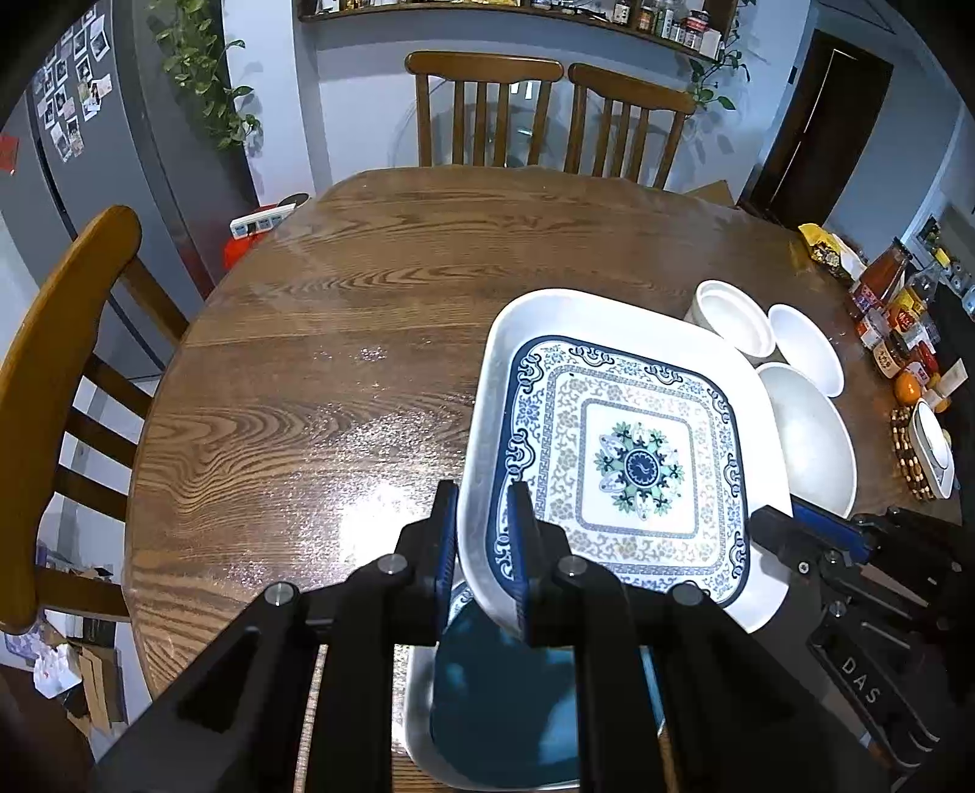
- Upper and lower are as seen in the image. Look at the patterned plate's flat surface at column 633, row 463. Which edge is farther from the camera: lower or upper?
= The upper edge.
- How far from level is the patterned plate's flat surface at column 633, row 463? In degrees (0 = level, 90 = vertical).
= 5°.
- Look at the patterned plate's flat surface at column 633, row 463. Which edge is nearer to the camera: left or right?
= The left edge.
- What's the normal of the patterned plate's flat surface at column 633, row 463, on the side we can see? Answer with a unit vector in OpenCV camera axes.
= (0.15, -0.50, -0.86)
